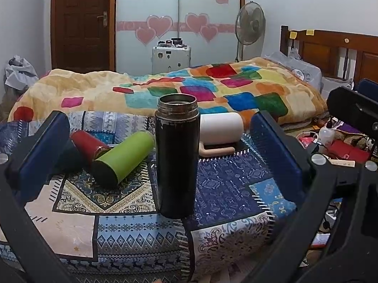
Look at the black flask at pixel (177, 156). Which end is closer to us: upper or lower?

Upper

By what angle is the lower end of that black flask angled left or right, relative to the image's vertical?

1 degree left

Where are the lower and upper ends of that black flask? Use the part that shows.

(175, 219) and (177, 93)

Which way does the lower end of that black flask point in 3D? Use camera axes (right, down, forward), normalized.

(-0.02, 0.89, 0.45)

